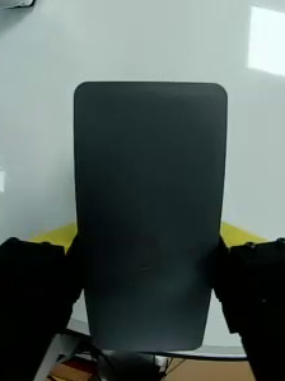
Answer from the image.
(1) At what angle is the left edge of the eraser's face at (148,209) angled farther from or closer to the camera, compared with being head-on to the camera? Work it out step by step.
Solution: Normal (right, down, forward): (0.01, 0.27, -0.96)
Result: 2 degrees closer
